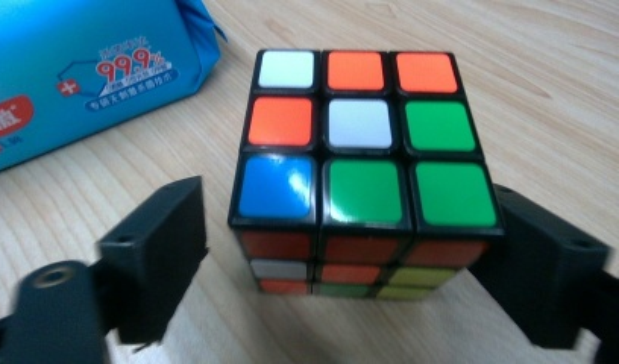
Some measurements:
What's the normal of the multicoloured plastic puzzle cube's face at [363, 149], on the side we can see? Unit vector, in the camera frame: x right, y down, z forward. (0.03, -0.47, -0.88)
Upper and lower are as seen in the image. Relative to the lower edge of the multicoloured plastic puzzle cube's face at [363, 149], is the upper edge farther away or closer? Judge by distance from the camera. farther away
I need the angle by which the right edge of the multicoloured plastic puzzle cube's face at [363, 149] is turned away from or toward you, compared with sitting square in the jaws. toward by 1°
